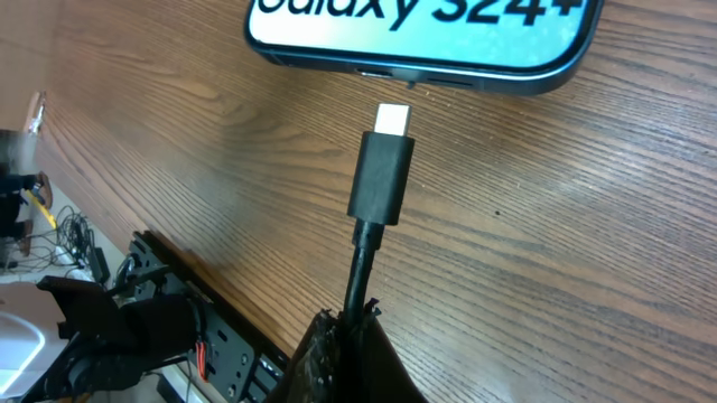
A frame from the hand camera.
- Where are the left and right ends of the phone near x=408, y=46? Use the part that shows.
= x=245, y=35 and x=587, y=59
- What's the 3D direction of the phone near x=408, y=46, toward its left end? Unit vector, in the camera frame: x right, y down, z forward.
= [-0.88, -0.24, 0.40]
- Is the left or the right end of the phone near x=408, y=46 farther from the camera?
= The left end.
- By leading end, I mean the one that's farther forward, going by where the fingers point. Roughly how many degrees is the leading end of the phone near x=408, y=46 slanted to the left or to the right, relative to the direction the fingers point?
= To the left by 62 deg.
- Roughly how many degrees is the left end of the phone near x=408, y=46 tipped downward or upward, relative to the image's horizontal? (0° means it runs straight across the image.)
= Upward by 4 deg.
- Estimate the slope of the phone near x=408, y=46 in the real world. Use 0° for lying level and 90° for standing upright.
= 6 deg.
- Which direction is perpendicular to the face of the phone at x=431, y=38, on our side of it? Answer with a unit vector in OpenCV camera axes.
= [-0.39, -0.10, -0.91]
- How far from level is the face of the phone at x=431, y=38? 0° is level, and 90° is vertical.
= 8 deg.
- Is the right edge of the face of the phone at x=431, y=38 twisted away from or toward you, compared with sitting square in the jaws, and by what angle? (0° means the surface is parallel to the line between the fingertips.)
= Toward me by 23 deg.
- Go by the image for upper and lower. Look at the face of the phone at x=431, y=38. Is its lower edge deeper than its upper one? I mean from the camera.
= No.
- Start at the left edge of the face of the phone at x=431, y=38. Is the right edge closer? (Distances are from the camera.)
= Yes.
